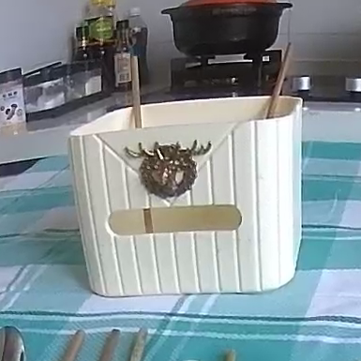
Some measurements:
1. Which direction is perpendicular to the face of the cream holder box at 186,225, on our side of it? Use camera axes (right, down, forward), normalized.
x=-0.26, y=0.28, z=-0.93
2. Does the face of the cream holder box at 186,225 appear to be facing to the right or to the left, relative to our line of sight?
left
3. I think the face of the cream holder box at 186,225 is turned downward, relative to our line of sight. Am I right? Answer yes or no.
yes
